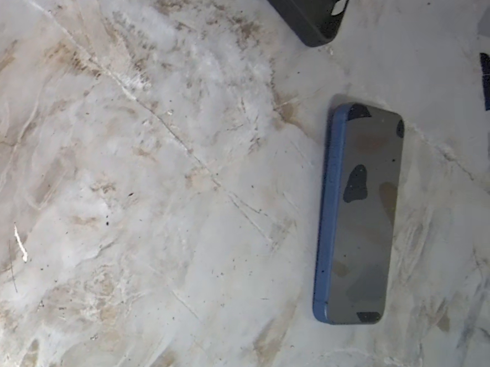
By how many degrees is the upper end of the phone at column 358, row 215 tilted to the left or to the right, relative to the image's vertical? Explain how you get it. Ends: upper column 369, row 101; lower column 348, row 326
Result: 6 degrees right
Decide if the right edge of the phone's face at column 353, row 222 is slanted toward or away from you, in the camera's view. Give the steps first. Normal (right, down, forward): [0.82, -0.01, -0.58]
Result: away
